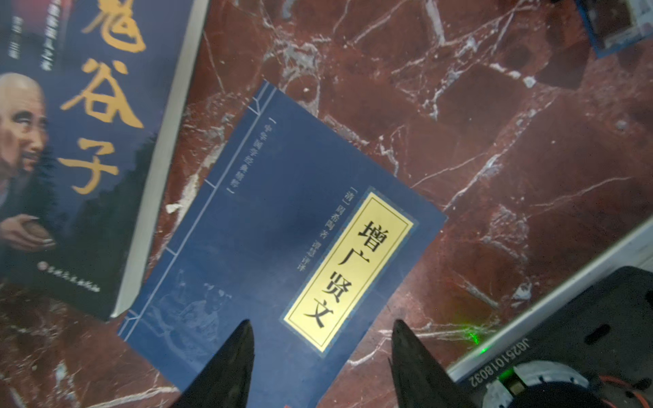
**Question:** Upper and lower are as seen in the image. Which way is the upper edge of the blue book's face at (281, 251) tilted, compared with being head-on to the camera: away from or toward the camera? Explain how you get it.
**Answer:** Normal (right, down, forward): (-0.05, 0.09, -0.99)
Result: Toward.

